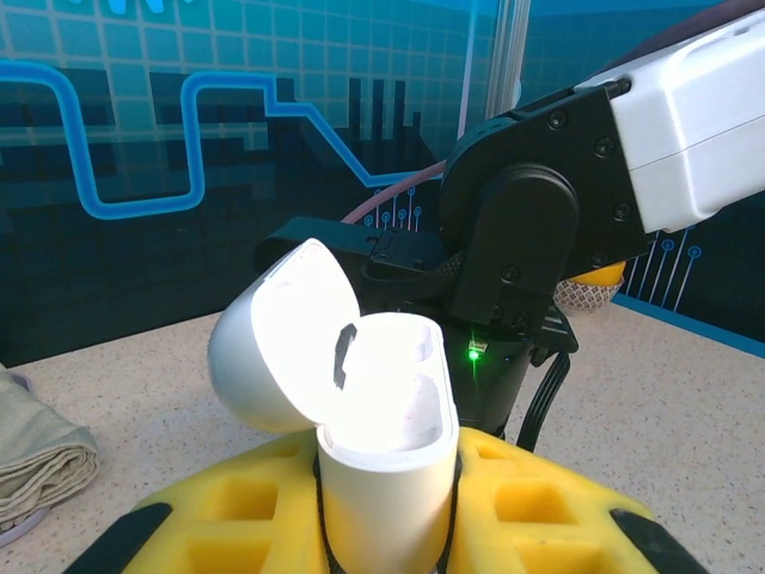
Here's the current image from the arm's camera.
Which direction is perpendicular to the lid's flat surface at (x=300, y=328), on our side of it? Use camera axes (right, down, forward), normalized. [0.88, -0.44, -0.19]
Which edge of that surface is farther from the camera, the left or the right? Right
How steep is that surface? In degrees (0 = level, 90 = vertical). 59°
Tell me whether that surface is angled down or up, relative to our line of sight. Up
